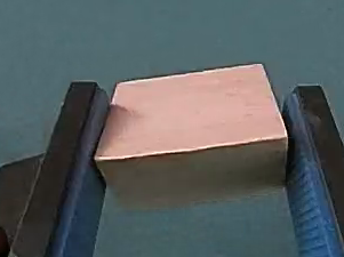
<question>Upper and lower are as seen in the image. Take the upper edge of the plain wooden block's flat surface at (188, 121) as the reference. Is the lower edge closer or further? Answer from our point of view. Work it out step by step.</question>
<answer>Normal (right, down, forward): [-0.13, -0.82, -0.56]
Result: closer</answer>
